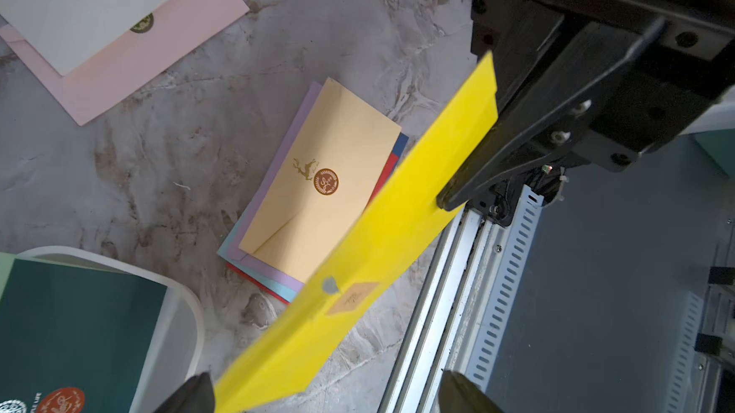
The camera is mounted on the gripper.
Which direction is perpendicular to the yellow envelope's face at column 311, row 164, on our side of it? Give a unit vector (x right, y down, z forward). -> [0.39, -0.14, -0.91]
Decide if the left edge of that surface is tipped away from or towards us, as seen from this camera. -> towards us
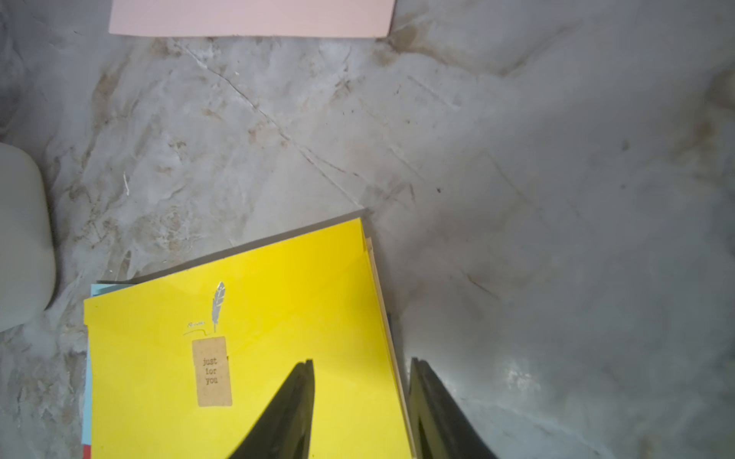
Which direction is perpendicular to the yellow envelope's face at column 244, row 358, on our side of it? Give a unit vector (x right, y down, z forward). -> [-0.28, -0.03, -0.96]
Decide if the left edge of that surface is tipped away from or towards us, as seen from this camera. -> away from us
